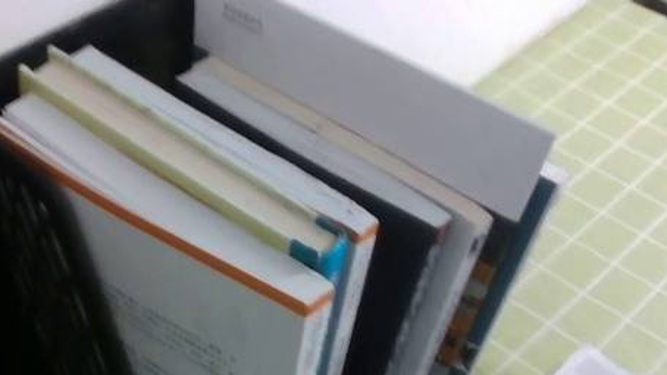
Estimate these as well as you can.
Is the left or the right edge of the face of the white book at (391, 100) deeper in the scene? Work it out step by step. Normal (right, down, forward): [-0.62, 0.35, -0.70]
Result: Left
